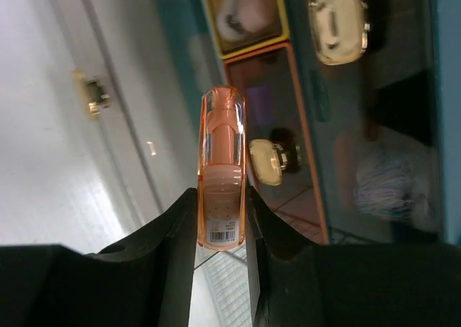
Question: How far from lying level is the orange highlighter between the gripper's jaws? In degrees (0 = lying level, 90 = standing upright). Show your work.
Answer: Ends: upper column 223, row 85; lower column 222, row 250
Axis, lower to upper (right, down, forward): (0.01, -1.00, -0.04)
Up: (0.62, 0.10, -0.78)
Result: 3°.

